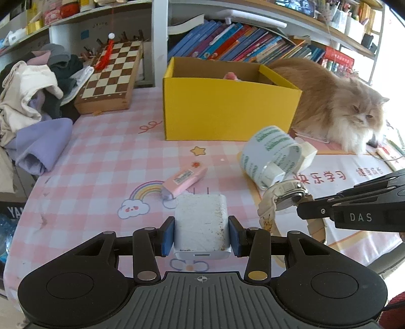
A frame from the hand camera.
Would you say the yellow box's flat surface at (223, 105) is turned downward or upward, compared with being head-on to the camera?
down
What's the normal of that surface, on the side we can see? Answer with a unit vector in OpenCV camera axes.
x=0.06, y=0.68, z=-0.73
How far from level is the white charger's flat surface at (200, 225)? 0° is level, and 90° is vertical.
8°
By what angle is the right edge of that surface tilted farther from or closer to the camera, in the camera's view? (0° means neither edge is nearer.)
closer by 2°
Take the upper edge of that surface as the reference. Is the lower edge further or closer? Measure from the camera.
closer
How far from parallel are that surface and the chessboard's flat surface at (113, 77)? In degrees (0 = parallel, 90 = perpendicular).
20°
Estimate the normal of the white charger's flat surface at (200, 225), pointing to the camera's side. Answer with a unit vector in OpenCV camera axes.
x=-0.03, y=-0.67, z=-0.75
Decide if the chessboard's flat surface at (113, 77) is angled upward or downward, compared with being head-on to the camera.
up
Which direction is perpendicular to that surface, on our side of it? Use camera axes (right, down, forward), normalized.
x=0.11, y=-0.39, z=-0.92
